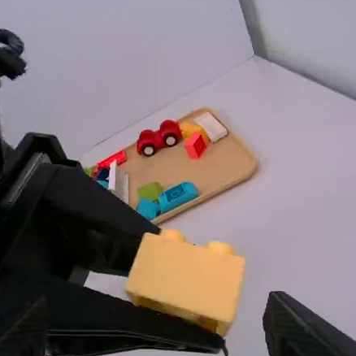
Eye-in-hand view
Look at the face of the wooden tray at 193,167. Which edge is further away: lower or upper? the upper edge
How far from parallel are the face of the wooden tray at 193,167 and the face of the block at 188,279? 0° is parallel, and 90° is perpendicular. 26 degrees
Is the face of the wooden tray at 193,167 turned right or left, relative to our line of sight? left
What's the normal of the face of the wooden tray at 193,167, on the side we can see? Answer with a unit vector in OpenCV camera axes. x=-0.40, y=-0.72, z=-0.56
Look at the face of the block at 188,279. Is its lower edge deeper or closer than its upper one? closer
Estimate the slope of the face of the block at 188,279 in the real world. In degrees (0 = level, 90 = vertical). 25 degrees
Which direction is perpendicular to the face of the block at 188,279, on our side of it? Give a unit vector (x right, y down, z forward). x=-0.08, y=-0.56, z=-0.82
